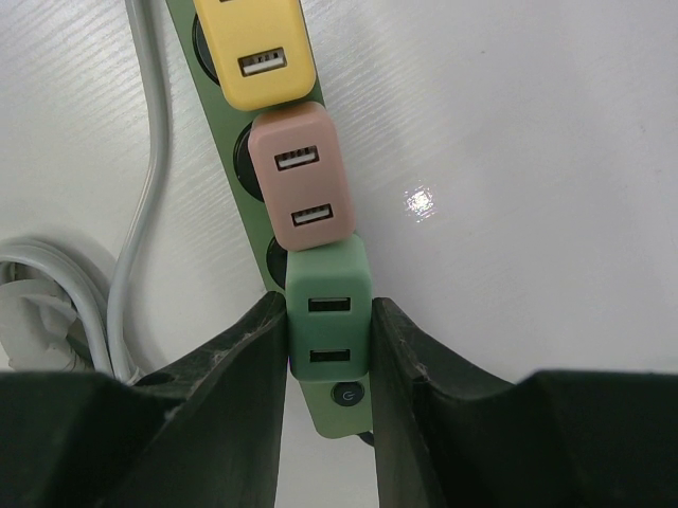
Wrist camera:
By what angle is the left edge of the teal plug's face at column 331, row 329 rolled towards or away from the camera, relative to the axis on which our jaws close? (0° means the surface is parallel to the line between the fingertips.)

3 degrees towards

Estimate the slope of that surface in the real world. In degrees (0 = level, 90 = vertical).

6 degrees

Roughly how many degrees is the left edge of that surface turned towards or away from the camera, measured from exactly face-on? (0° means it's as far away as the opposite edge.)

2 degrees towards

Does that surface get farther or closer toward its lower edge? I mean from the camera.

Farther

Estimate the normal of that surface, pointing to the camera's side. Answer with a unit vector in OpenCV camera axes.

(0.05, 0.33, -0.94)

